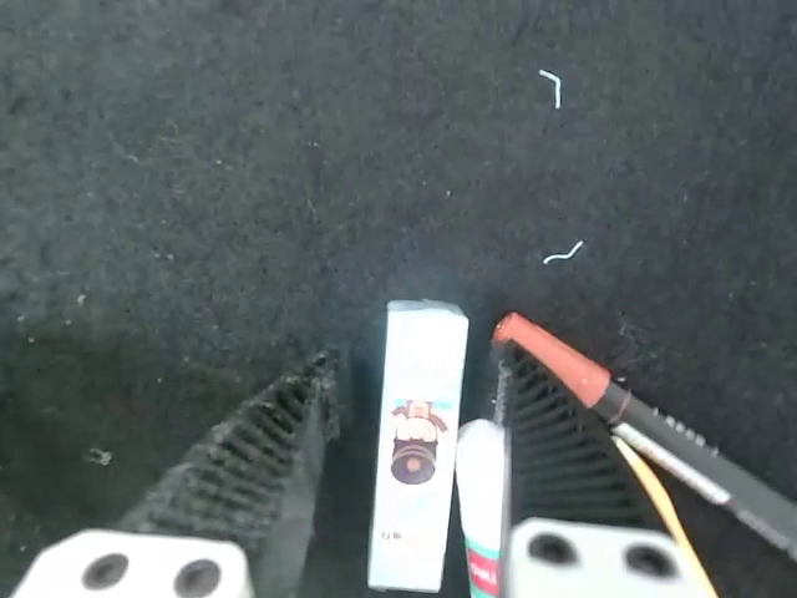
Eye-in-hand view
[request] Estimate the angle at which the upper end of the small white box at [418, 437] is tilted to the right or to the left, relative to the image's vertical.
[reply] To the right by 6 deg.
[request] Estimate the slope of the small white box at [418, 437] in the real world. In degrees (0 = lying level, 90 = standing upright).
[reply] 1 deg.
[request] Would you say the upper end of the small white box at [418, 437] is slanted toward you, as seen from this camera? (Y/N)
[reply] Y
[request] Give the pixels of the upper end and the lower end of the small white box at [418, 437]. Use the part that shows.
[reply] [431, 301] and [402, 591]
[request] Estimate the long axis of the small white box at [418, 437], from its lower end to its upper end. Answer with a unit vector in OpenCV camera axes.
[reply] [0.09, -0.98, -0.18]
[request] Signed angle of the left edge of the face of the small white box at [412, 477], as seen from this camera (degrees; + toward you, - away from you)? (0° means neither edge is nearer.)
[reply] 1
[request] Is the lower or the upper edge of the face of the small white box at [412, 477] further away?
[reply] The lower edge.
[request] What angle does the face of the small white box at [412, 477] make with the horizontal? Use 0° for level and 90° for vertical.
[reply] 2 deg.
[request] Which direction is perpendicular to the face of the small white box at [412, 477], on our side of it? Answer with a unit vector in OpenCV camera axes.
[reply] [0.00, 0.19, -0.98]
